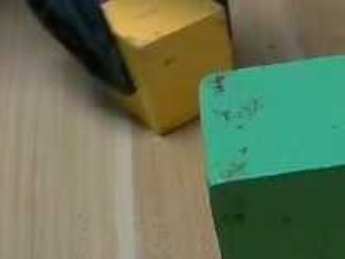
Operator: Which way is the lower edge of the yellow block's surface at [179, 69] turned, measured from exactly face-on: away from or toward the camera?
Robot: Away.
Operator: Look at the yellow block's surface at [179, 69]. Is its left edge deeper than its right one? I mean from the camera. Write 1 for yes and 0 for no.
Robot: 0
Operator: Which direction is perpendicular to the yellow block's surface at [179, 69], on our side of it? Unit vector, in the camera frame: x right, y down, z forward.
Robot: [0.50, 0.37, -0.78]
